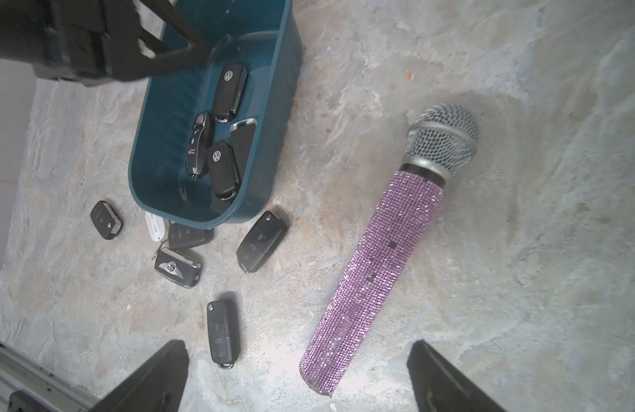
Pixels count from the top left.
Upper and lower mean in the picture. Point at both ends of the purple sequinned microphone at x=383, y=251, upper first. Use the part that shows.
x=459, y=105 and x=312, y=389

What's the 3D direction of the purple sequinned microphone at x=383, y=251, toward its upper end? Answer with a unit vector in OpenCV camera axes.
x=0.44, y=-0.89, z=-0.06

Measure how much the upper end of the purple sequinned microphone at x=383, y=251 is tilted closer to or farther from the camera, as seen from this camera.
7° closer to the camera

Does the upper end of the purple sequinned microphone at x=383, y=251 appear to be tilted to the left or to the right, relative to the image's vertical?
to the right

